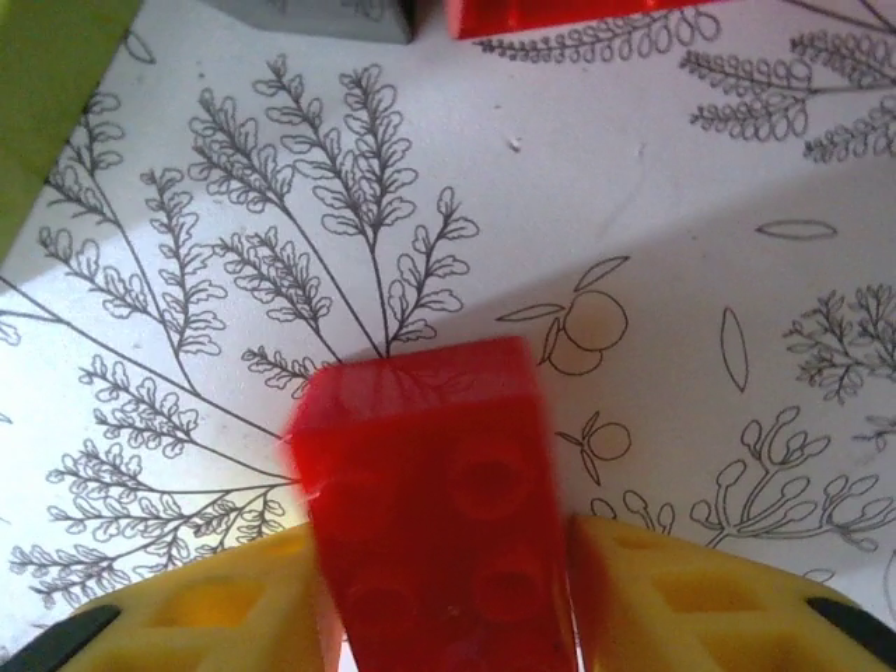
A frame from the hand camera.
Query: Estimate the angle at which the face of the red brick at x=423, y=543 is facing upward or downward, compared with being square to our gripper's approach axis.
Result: Upward by 5 degrees.
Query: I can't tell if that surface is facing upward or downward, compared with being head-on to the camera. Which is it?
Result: Downward.
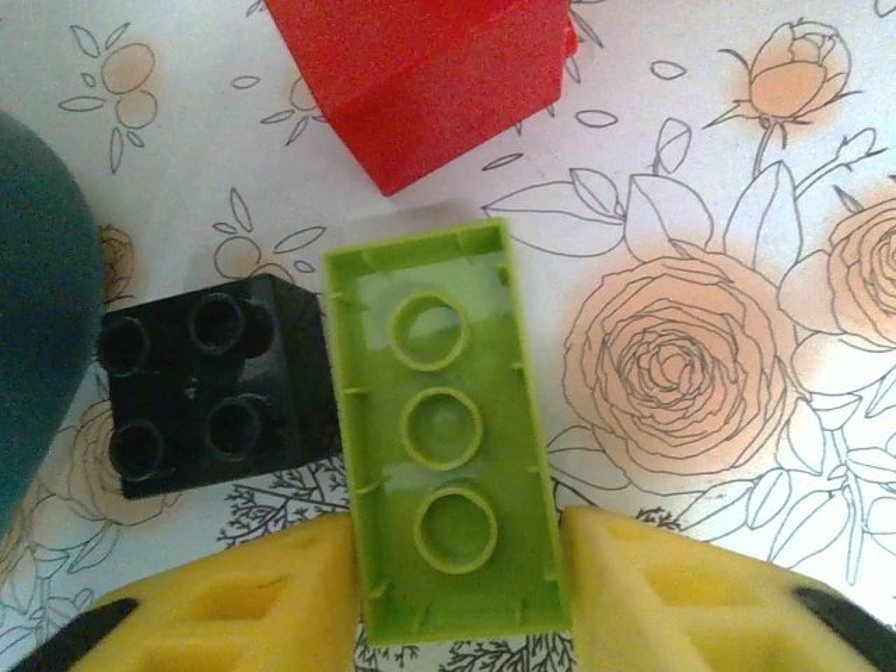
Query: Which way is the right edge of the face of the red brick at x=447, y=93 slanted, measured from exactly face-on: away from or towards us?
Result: Away from us.
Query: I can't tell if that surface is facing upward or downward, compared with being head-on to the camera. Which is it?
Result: Downward.
